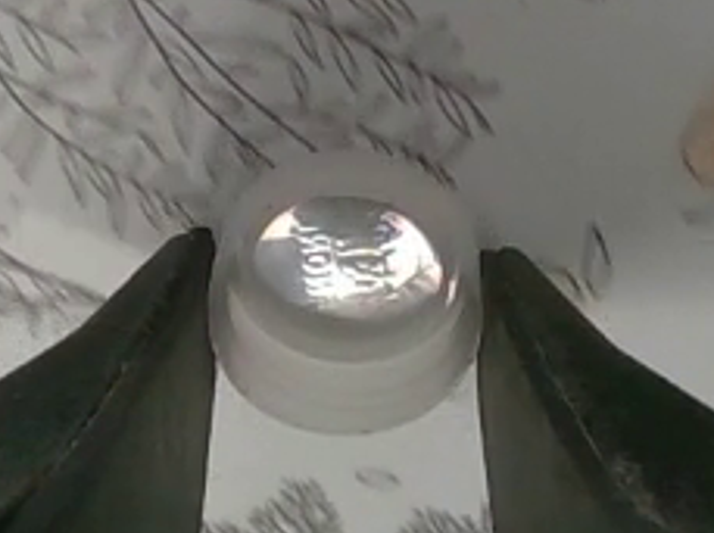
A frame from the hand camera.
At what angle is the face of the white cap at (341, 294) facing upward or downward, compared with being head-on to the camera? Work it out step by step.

Normal (right, down, forward): x=-0.03, y=0.55, z=-0.84
Result: 34 degrees down

